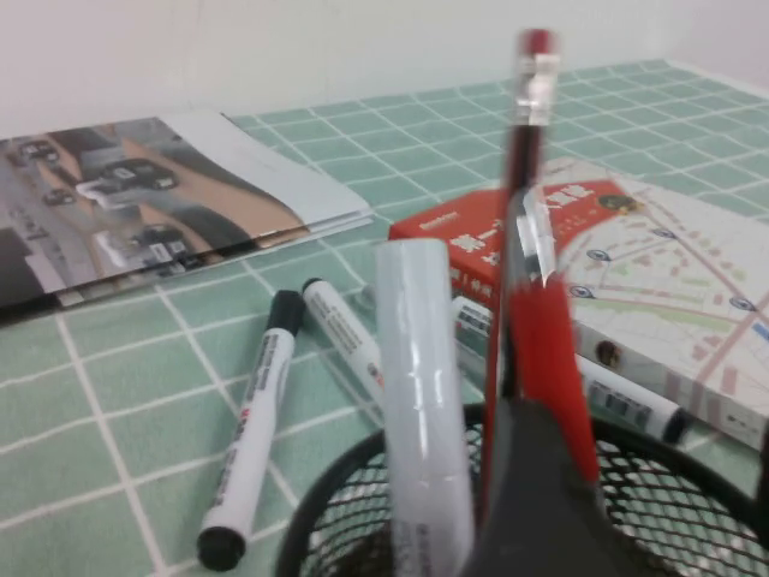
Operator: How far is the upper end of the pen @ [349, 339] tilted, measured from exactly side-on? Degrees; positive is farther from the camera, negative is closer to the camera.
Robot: 47
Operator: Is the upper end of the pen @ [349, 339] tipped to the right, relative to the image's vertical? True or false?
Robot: False.
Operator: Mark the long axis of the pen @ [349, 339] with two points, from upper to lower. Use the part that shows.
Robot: [311, 278] and [387, 400]
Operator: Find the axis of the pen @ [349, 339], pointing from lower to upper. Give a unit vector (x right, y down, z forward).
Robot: [-0.40, -0.53, 0.75]
